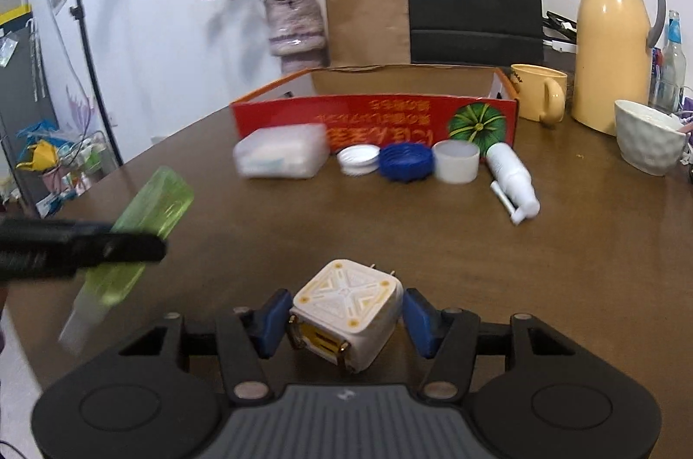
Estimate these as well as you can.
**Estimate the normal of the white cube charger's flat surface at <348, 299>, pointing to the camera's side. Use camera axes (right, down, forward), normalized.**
x=-0.12, y=-0.81, z=-0.57

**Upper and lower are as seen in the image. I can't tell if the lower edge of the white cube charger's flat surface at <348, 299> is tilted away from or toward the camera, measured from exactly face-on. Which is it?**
toward the camera

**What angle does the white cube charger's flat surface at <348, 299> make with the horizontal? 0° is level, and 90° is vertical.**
1 deg

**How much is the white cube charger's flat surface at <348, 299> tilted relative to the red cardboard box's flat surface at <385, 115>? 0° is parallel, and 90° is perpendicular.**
87 deg

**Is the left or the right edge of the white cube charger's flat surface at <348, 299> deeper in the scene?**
the left edge

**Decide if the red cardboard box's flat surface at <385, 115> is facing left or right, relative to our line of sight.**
left

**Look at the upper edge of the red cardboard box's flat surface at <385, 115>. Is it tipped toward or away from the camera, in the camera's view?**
toward the camera

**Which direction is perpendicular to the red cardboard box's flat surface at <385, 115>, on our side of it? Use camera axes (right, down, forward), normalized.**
x=-0.32, y=0.62, z=-0.72

